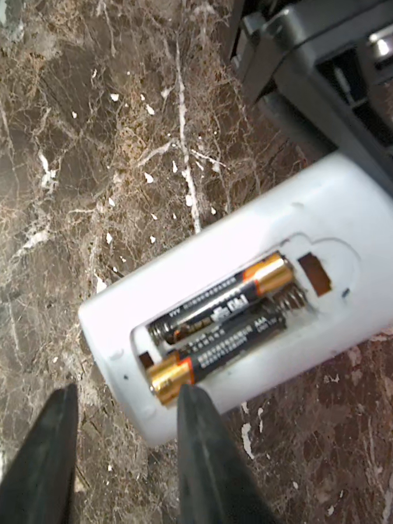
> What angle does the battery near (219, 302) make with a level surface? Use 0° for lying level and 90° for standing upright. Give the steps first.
Ends: left (152, 339); right (289, 263)
Axis, right to left (right, down, forward): [-0.87, 0.48, 0.09]
Up: [0.29, -0.07, -0.95]
Result: 22°
